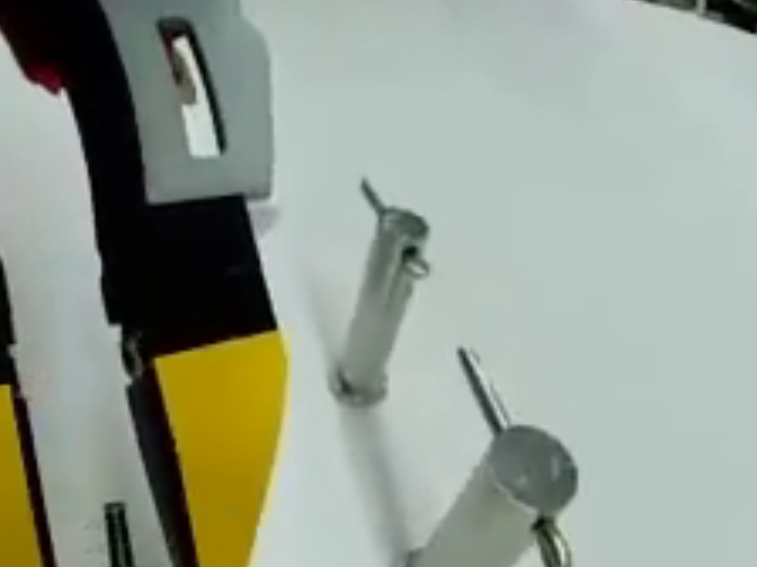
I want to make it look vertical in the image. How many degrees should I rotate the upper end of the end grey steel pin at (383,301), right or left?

turn it 17° left

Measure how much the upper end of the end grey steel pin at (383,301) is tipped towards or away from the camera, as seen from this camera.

42° towards the camera

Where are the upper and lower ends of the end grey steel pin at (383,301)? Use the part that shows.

(412,197) and (350,404)

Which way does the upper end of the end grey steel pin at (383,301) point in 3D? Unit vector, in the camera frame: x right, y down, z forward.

[0.22, -0.74, -0.64]

